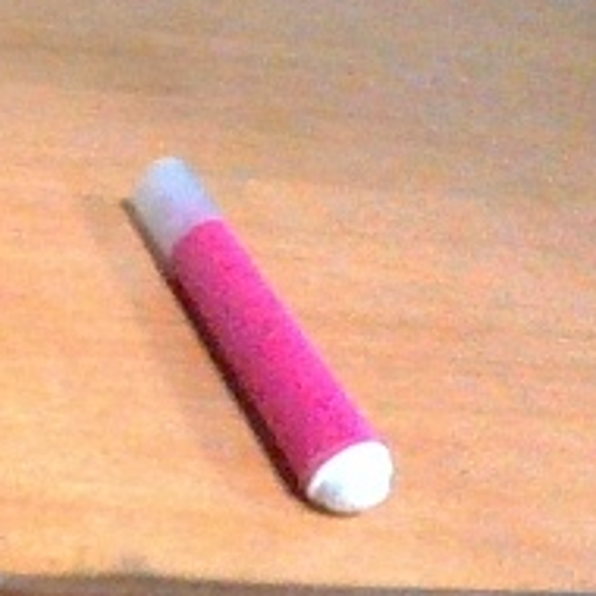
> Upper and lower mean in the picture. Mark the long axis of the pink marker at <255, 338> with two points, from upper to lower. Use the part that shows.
<143, 171> and <368, 508>
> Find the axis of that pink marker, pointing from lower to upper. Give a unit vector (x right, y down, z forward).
x=-0.35, y=-0.48, z=0.81
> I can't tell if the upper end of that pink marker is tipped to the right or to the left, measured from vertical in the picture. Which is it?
To the left.
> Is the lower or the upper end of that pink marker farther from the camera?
The upper end.
